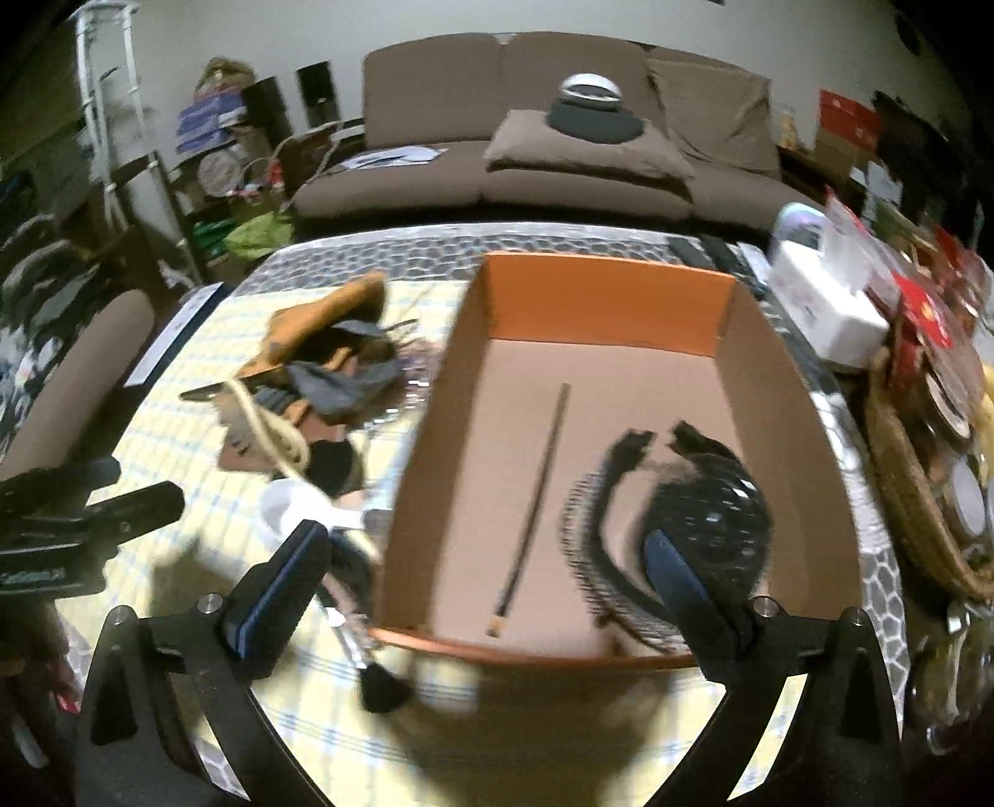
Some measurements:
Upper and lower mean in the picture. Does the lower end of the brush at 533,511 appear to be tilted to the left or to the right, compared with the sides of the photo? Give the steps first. Ends: lower 494,637; upper 567,383
Result: To the left
